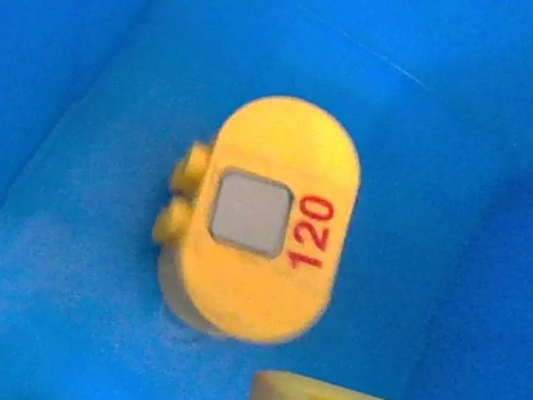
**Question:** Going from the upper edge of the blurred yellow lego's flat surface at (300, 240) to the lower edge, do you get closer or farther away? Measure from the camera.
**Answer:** closer

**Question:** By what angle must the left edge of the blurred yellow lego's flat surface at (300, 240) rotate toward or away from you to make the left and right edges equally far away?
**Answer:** turn it away from me by 22°

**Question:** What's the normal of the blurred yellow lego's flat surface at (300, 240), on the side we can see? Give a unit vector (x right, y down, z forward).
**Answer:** [0.33, -0.20, -0.92]

